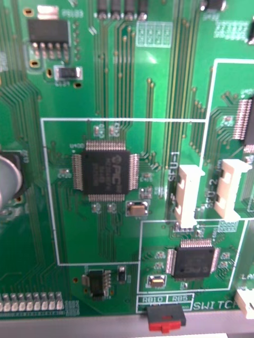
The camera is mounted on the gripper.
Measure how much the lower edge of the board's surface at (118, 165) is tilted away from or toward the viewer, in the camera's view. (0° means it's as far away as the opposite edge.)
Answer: 20 degrees away
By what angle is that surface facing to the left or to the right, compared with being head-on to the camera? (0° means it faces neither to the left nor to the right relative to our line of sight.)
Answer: 2 degrees right
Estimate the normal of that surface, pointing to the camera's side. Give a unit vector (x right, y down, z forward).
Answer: [0.07, 0.36, -0.93]
